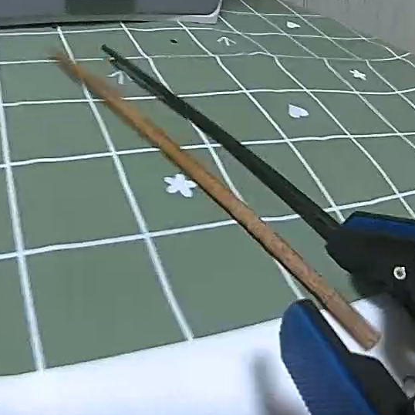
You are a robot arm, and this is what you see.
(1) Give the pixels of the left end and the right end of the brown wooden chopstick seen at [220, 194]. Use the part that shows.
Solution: [55, 51] and [376, 344]
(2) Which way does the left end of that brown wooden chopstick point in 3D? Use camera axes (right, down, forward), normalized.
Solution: (-0.65, -0.62, 0.44)
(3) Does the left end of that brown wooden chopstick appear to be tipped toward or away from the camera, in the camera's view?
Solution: Away.
